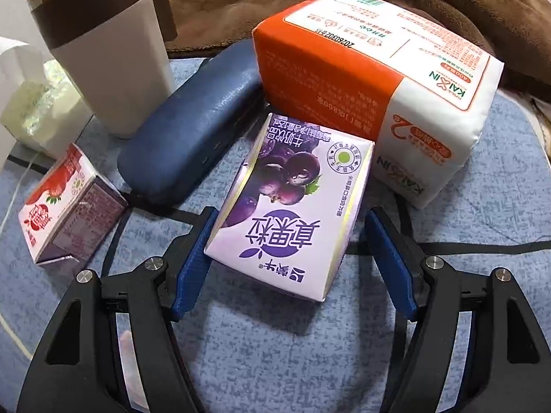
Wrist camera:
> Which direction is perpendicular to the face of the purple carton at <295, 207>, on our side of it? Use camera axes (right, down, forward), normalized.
[-0.14, -0.37, -0.92]
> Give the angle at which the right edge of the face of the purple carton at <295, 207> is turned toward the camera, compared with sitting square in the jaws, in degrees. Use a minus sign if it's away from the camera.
5
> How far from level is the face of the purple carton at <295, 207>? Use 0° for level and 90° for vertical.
4°.
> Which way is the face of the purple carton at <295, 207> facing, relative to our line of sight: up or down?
Up.
